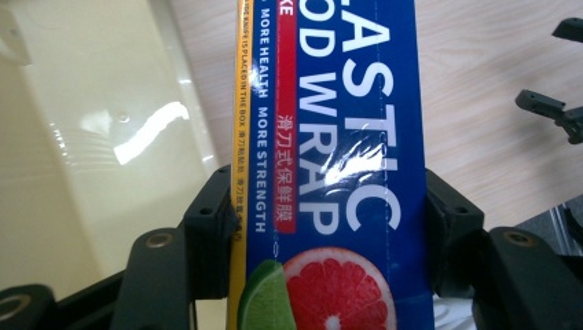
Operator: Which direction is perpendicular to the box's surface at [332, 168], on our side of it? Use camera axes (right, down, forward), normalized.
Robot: [0.04, -0.16, -0.99]
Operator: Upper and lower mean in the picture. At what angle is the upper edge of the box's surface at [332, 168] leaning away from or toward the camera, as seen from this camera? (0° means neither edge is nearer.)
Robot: Away from the camera by 9 degrees
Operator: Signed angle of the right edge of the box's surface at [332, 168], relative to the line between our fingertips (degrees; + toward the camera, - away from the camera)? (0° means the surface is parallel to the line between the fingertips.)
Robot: -2
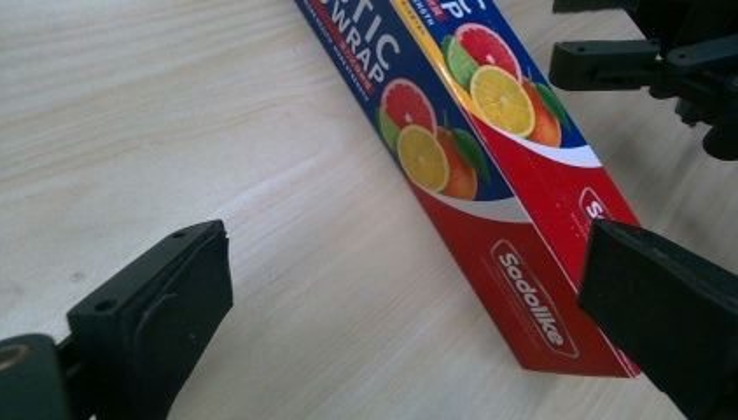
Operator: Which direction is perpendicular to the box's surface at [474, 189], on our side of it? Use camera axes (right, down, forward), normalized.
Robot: [-0.73, 0.39, -0.56]
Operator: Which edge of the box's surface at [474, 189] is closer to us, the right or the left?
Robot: The right edge
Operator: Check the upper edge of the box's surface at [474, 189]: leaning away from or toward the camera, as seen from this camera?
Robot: Toward the camera
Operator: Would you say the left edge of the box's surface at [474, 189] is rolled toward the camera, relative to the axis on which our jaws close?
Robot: No
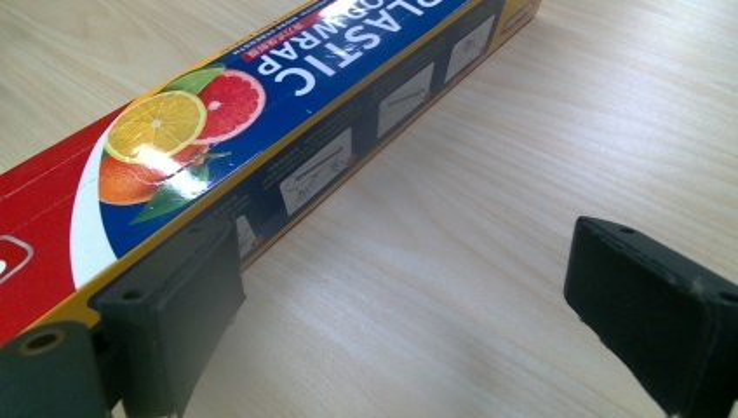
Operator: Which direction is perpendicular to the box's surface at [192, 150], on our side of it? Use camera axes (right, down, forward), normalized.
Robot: [-0.03, -0.53, -0.85]
